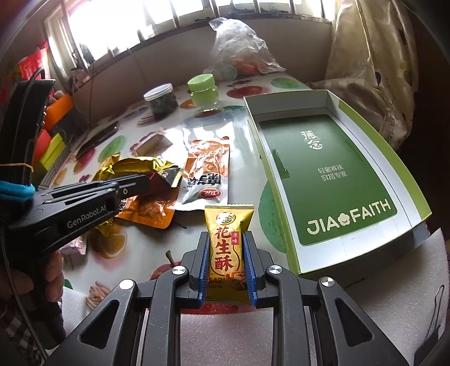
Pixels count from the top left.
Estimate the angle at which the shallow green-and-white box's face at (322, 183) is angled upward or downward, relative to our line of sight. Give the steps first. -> Normal (right, down, forward): (-0.23, -0.63, -0.74)
Result: 40 degrees upward.
